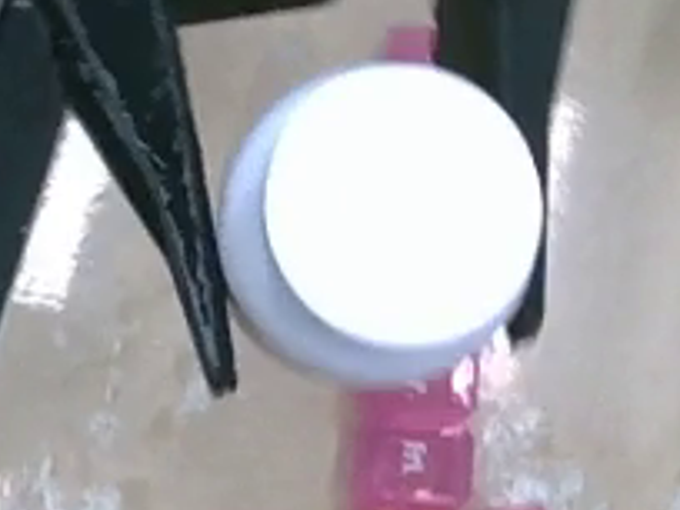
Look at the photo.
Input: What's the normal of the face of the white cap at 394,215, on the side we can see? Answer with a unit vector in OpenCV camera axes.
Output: [0.09, -0.13, -0.99]
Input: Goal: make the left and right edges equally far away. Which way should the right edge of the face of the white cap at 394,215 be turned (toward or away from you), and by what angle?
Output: Turn it 8 degrees toward me.
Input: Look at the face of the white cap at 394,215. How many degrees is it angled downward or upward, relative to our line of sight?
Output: 10 degrees up.
